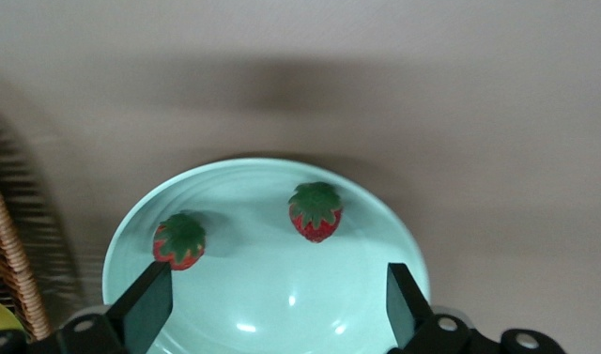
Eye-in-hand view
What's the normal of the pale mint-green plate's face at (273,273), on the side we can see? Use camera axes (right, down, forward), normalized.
[-0.03, 0.41, -0.91]
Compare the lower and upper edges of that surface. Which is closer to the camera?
upper
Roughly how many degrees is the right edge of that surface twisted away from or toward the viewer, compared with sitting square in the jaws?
2° toward
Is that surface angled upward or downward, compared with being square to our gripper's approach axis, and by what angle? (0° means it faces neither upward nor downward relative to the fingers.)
12° down
